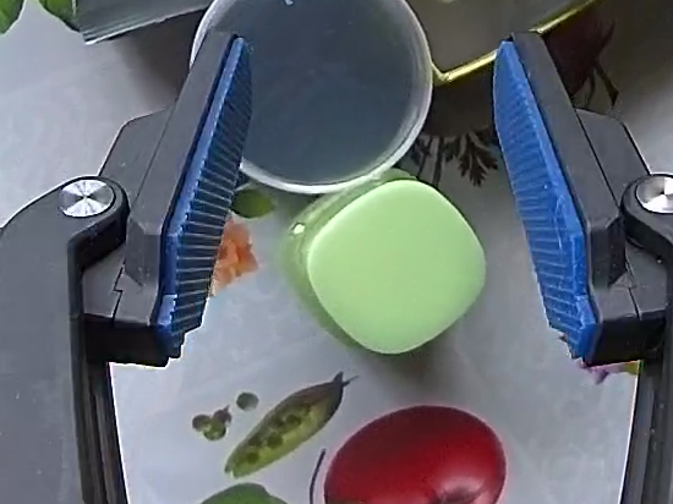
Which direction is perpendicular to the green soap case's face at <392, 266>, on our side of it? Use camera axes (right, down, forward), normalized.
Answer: x=0.15, y=0.09, z=-0.98
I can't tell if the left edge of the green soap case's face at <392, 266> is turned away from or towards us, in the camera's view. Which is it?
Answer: towards
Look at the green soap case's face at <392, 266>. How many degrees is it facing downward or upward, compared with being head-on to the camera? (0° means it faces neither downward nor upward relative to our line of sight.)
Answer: 6° down
